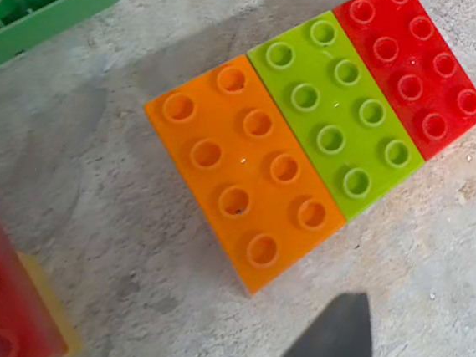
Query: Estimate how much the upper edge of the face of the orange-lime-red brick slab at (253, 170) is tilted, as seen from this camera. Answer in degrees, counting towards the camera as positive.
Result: -12
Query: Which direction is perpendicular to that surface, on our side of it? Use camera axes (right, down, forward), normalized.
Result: (-0.03, -0.19, -0.98)
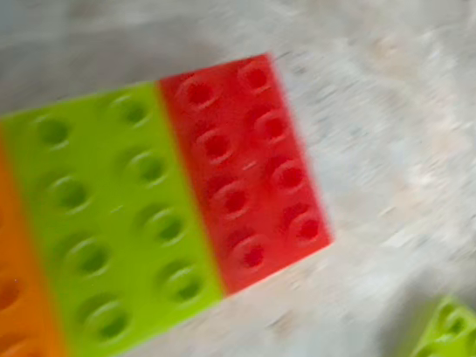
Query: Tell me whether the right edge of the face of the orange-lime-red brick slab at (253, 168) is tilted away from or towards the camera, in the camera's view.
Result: Away
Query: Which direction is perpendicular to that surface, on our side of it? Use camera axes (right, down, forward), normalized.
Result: (0.29, -0.10, -0.95)
